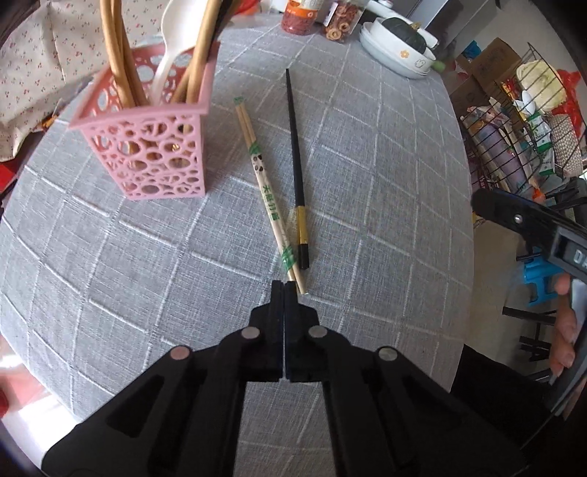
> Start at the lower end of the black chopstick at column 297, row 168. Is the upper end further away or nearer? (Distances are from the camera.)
Further away.
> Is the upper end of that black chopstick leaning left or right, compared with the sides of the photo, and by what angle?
Left by 5 degrees.
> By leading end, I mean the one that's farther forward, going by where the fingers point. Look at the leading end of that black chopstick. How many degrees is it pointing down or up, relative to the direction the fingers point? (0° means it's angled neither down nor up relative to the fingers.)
Up by 59 degrees.
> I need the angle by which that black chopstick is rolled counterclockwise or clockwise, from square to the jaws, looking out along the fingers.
Counterclockwise by 3 degrees.
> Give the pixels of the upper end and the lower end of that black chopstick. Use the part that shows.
column 287, row 69 and column 304, row 269
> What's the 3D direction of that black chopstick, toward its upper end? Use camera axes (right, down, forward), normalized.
x=-0.06, y=-0.97, z=0.23
